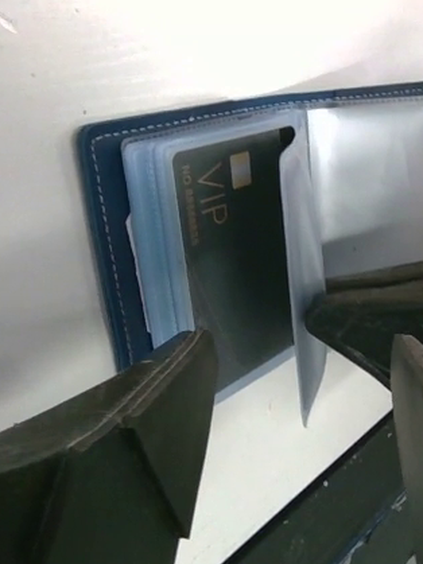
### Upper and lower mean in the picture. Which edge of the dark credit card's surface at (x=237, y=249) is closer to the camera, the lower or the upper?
the upper edge

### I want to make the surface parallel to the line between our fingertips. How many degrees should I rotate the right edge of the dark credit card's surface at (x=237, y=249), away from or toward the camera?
turn it toward the camera by 49 degrees

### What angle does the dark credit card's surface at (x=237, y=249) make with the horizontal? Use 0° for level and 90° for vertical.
2 degrees

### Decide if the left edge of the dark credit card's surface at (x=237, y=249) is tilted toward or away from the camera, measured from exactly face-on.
toward the camera

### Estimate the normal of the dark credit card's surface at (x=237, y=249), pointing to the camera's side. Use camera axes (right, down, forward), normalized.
[0.62, 0.26, -0.74]

